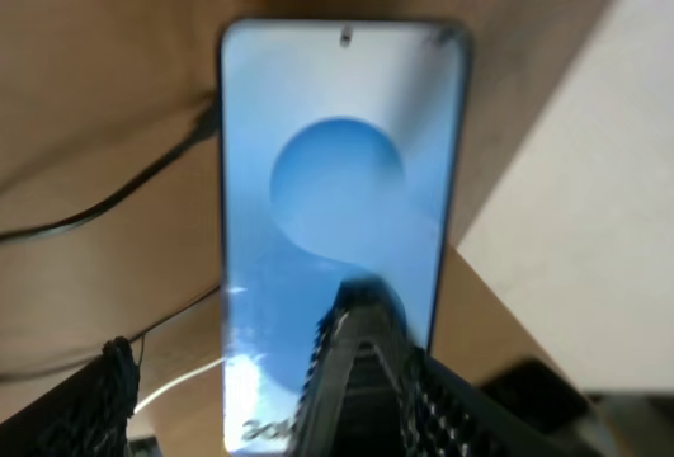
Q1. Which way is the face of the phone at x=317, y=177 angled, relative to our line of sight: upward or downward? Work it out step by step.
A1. Normal (right, down, forward): x=0.17, y=0.30, z=-0.94
Result: Downward

